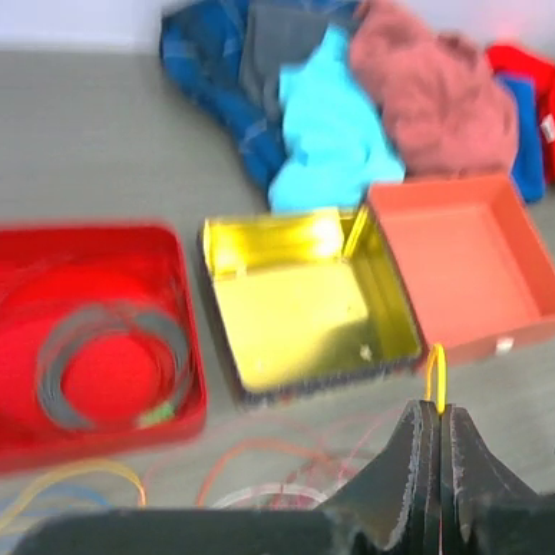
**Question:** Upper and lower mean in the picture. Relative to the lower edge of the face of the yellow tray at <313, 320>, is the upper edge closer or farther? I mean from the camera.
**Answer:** farther

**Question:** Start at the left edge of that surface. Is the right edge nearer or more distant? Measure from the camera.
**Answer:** more distant

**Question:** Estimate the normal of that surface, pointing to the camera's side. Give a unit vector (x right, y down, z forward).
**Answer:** x=0.10, y=-0.52, z=-0.85

